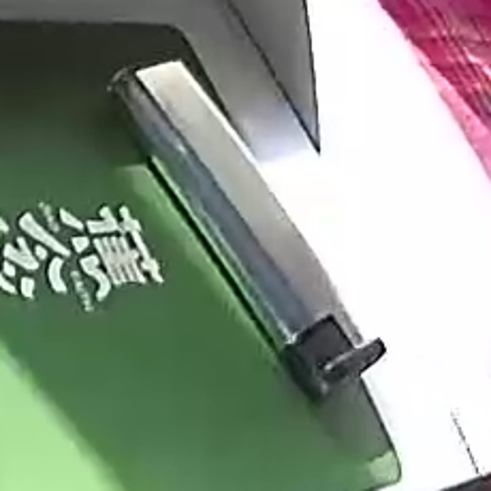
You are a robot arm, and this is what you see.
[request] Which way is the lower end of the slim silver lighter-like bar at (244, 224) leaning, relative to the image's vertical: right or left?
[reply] right
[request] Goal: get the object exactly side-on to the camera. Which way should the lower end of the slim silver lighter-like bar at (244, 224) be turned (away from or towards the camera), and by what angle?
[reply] turn it away from the camera by 14°
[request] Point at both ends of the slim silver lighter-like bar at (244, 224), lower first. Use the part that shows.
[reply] (346, 388) and (134, 64)
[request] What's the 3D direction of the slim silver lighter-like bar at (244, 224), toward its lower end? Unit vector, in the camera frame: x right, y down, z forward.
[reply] [0.56, 0.80, -0.23]
